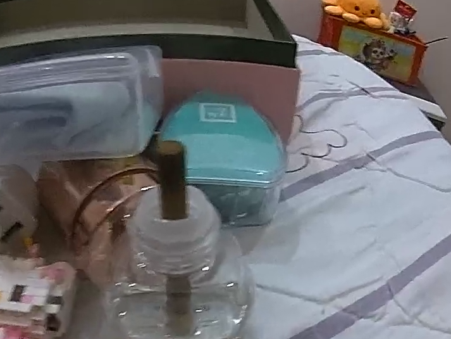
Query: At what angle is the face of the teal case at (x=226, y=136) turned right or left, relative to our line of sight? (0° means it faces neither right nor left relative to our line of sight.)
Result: 9 degrees right.
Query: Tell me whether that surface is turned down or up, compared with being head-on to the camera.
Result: Up.
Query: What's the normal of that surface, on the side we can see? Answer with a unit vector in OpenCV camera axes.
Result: x=0.09, y=-0.78, z=-0.62
